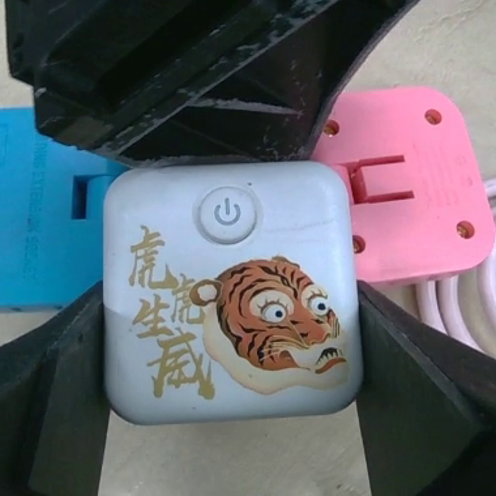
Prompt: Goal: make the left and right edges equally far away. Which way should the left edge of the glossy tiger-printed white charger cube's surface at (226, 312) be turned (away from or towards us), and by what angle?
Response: turn it 1 deg away from us

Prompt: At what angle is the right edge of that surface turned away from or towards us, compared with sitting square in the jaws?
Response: 3 deg away

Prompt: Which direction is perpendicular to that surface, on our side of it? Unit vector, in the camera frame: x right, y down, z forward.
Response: x=0.06, y=-0.11, z=-0.99

